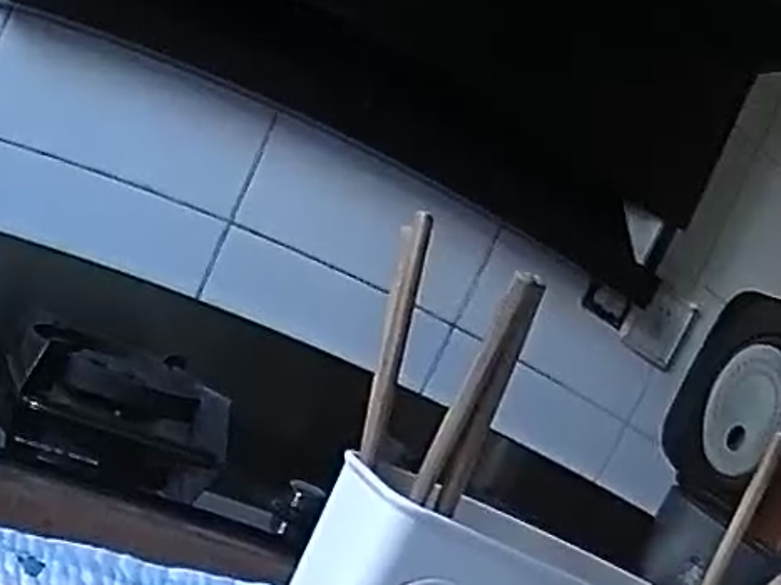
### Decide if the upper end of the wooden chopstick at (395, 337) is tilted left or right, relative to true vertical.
Left.

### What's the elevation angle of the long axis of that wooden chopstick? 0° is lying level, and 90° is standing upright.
75°.

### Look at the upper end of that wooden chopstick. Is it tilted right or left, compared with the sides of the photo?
Right.

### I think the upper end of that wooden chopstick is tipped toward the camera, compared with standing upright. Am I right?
No.

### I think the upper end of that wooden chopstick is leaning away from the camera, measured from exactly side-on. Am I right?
Yes.

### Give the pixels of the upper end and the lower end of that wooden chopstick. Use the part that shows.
(421, 210) and (365, 465)

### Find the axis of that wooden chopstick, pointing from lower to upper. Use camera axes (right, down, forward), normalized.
[0.23, -0.96, 0.18]

